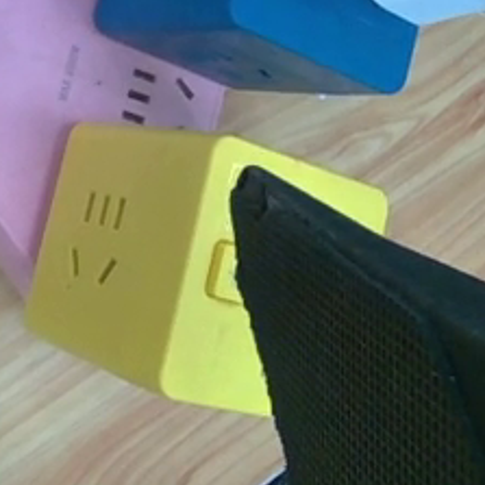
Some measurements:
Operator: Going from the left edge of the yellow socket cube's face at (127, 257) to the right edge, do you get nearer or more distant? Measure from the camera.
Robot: nearer
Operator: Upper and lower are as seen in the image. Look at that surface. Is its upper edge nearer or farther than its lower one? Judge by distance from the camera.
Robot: farther
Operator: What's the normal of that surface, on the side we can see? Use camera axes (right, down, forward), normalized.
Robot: [-0.69, -0.20, -0.70]
